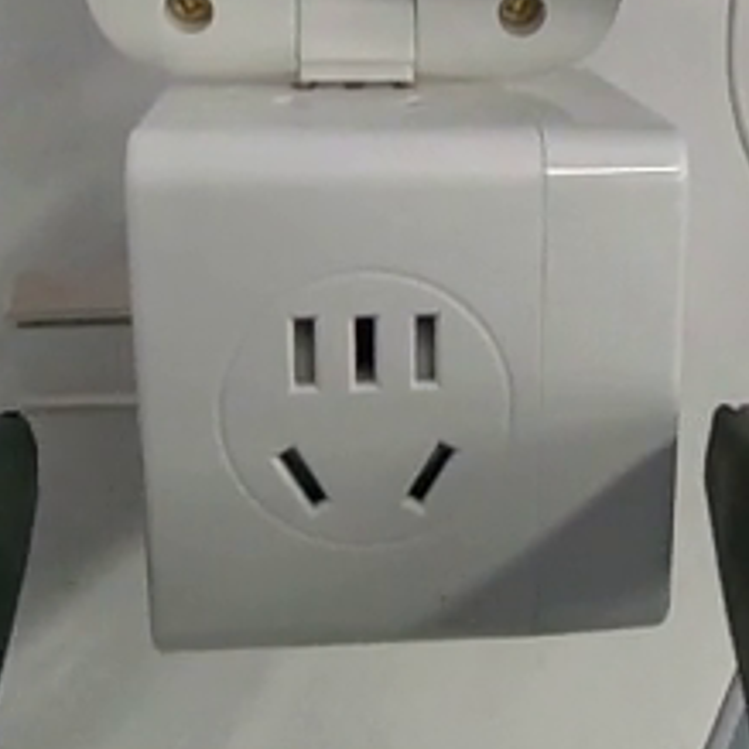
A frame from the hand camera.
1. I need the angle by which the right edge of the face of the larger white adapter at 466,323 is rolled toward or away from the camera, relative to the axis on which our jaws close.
Away by 5°.
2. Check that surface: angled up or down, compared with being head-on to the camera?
Down.
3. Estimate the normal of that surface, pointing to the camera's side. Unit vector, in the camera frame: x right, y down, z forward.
x=0.05, y=0.28, z=-0.96
